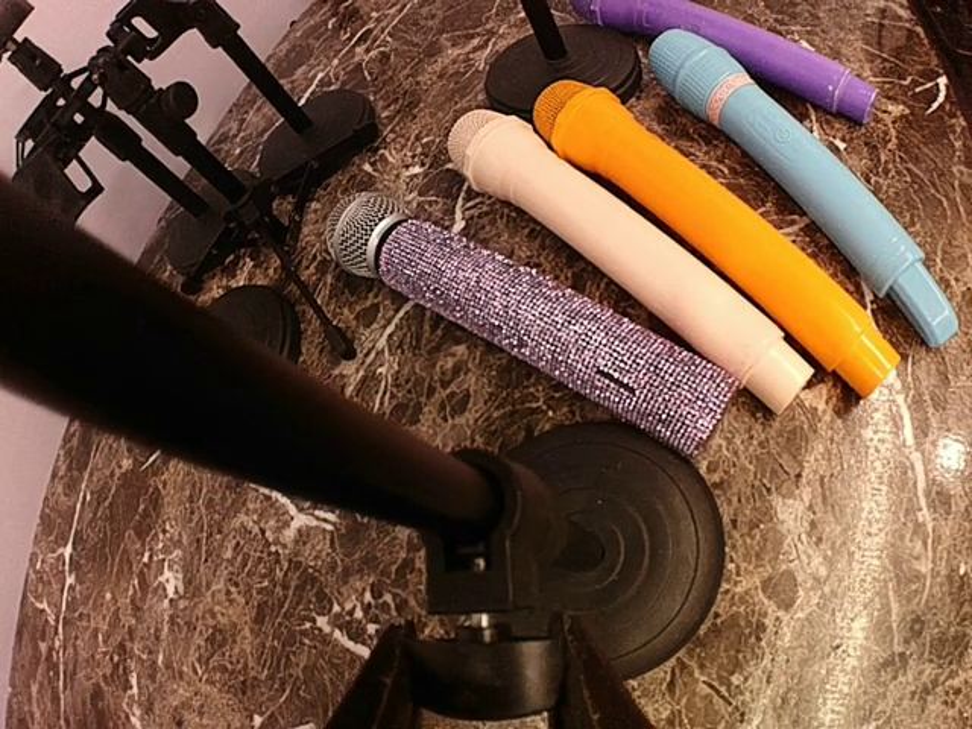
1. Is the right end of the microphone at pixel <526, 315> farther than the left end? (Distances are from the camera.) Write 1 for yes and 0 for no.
0
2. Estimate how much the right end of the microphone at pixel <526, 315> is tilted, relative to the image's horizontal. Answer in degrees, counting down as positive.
29
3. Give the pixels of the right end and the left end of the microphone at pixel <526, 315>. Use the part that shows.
<717, 424> and <330, 213>
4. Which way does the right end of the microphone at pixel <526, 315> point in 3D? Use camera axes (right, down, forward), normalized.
(0.76, 0.47, -0.44)
